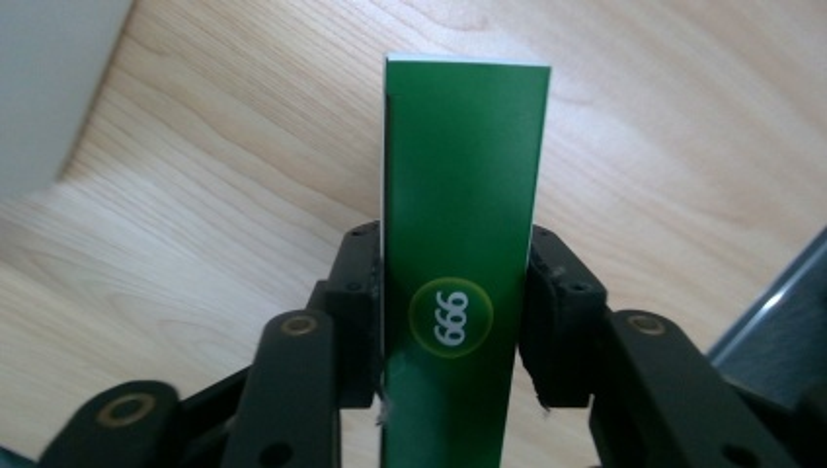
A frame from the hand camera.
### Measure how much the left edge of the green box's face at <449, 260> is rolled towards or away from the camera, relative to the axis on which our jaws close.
1 deg towards

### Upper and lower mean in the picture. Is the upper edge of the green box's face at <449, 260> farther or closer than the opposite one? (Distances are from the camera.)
Closer

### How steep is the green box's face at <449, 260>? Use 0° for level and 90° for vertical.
1 deg

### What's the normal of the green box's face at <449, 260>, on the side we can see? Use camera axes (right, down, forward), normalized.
[0.02, 0.28, -0.96]

